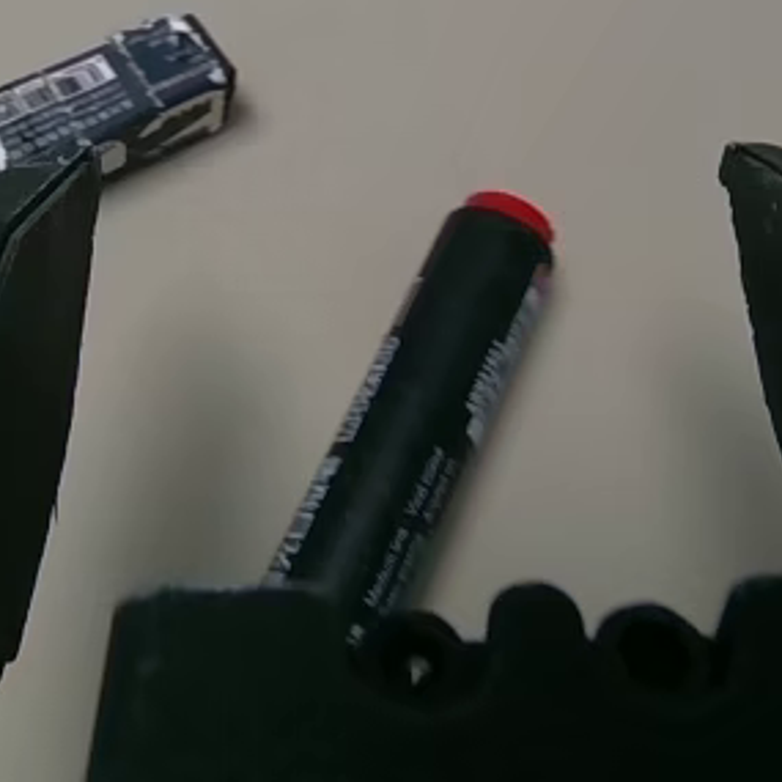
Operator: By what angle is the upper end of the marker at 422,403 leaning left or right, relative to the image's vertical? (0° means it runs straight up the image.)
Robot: Right by 24 degrees
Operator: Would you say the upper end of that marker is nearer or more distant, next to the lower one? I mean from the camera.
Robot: More distant
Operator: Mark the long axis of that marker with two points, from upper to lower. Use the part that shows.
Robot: 515,197 and 322,624
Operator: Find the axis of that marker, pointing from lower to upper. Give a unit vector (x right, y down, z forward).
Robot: [0.40, -0.82, 0.40]
